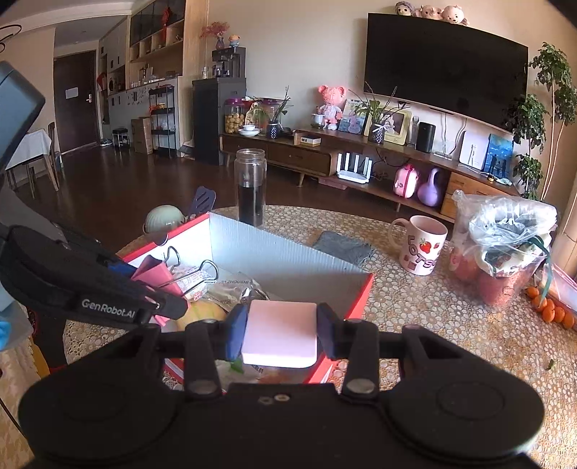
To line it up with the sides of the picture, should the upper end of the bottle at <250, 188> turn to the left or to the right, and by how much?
turn it right by 1°
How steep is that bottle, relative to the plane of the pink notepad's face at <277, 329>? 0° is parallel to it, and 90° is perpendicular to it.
78°
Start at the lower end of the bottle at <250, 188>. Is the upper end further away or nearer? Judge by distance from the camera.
nearer
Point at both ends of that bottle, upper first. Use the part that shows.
<249, 148> and <251, 227>
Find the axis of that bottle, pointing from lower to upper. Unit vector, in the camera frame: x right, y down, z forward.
x=0.04, y=-0.87, z=-0.50
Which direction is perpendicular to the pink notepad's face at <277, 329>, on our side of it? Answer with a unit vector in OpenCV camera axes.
x=0.05, y=-0.74, z=-0.67
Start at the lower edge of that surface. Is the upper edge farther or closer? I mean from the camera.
farther
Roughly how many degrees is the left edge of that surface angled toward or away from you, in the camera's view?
toward by 1°
